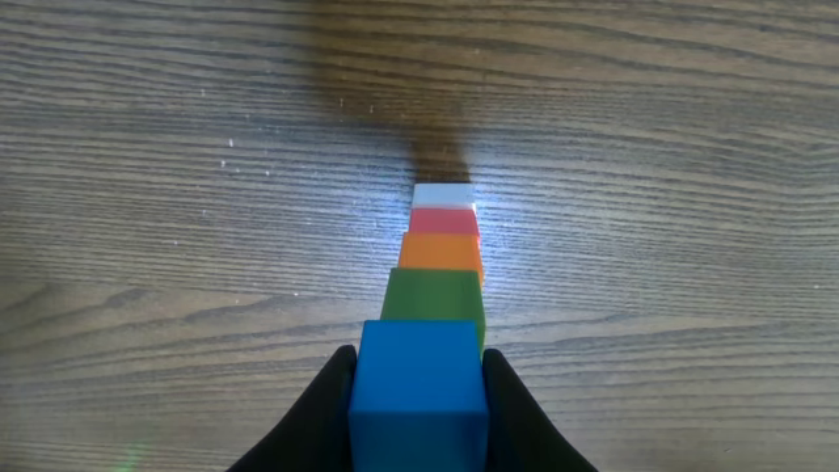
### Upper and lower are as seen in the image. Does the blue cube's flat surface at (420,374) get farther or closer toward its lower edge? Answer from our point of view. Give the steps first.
Normal (right, down, forward): (0.01, -0.85, -0.53)
Result: closer

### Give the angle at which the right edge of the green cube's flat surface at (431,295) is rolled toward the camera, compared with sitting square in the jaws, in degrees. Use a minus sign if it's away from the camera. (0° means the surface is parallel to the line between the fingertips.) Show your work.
Normal (right, down, forward): (-0.03, -0.81, -0.58)
Line between the fingertips: (1.00, 0.02, 0.00)
Result: 3

